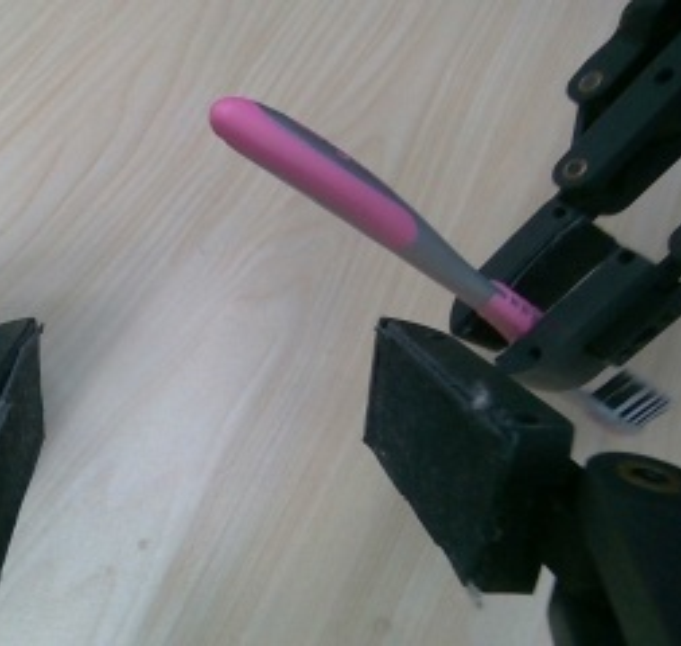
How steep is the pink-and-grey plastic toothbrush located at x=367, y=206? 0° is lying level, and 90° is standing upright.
40 degrees
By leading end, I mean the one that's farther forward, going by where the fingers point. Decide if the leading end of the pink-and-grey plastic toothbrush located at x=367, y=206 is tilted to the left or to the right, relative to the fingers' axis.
Right
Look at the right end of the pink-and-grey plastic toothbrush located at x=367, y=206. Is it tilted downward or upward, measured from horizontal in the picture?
Down
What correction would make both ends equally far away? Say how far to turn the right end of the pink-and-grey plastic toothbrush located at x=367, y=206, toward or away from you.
Turn it 46 degrees toward me
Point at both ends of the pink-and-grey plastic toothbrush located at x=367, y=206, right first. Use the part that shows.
x=531, y=327 and x=218, y=97
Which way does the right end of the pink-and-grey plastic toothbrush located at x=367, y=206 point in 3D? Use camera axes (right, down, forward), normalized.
[0.61, 0.35, 0.71]
